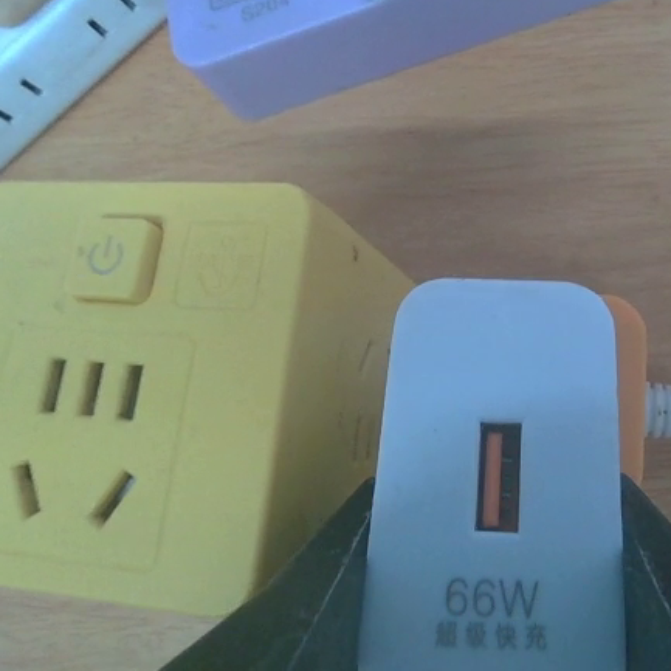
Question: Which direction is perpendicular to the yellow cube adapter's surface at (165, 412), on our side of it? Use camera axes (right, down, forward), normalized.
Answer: x=-0.39, y=-0.16, z=-0.91

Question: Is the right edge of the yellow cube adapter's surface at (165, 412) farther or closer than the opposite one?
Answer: Closer

